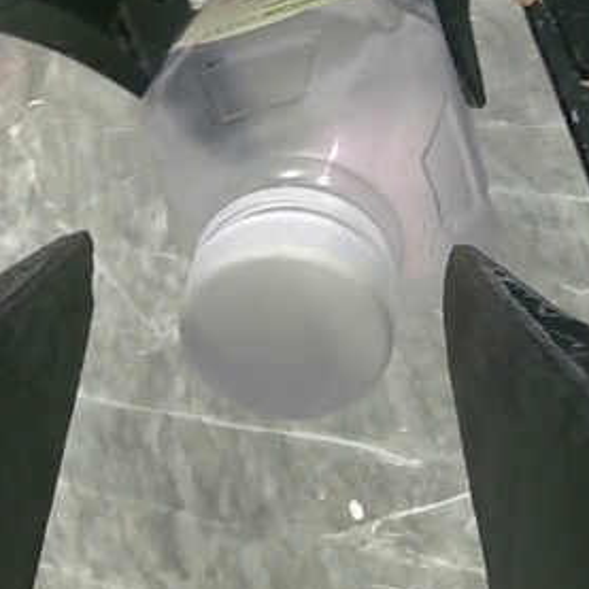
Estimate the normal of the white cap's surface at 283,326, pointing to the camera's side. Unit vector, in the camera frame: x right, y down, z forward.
[-0.15, 0.53, -0.83]
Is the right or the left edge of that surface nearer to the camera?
right
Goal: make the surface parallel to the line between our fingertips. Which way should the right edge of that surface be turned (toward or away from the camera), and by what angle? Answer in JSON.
{"turn": "away", "degrees": 8}
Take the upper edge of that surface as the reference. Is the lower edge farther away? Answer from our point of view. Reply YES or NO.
YES
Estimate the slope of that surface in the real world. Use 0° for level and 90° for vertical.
51 degrees
